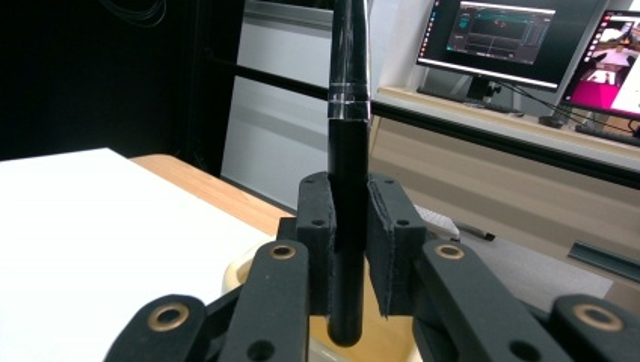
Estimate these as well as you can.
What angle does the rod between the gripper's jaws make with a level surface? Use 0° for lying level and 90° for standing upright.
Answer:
73 deg
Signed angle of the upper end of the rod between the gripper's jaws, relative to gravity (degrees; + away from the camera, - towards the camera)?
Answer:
11
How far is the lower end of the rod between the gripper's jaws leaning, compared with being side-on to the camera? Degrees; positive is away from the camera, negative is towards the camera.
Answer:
9
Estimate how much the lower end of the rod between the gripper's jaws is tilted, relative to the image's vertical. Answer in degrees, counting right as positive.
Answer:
-1
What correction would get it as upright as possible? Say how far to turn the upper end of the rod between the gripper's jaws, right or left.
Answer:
turn it right by 14 deg
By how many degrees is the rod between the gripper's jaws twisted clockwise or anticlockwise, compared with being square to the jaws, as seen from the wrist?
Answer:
0 deg
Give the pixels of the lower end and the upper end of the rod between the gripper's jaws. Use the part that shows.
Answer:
<347, 346> and <351, 0>
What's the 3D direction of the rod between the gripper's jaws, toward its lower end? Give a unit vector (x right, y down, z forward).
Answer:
(0.00, 0.99, 0.14)
